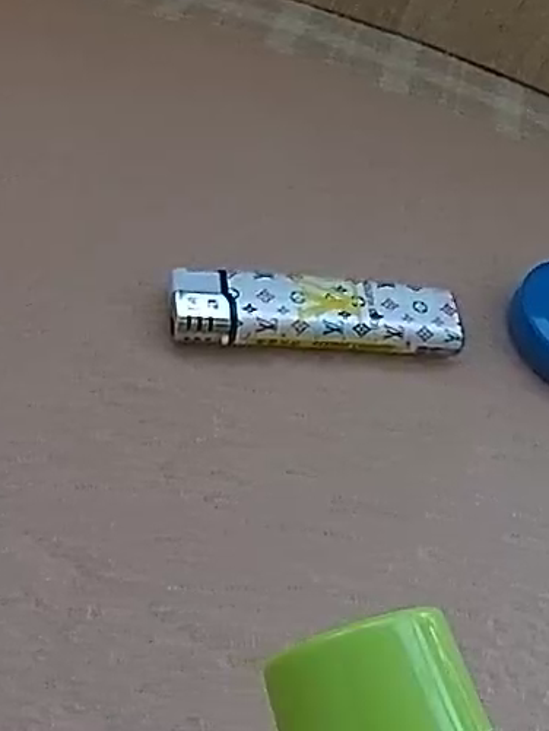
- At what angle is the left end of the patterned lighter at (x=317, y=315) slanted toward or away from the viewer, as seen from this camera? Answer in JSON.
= {"direction": "toward", "degrees": 15}
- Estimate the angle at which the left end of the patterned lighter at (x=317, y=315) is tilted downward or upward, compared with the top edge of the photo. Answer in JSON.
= {"direction": "up", "degrees": 4}
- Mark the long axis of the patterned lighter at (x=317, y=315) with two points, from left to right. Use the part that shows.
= (x=167, y=308) and (x=466, y=327)
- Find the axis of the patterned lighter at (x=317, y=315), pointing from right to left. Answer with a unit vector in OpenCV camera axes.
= [-0.98, -0.05, -0.21]
